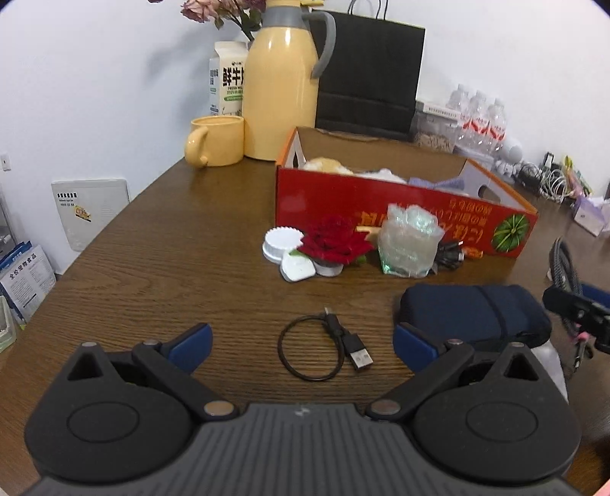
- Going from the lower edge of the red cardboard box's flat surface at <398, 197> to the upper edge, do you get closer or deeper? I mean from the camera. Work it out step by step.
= Normal (right, down, forward): x=-0.05, y=0.61, z=-0.79
Result: closer
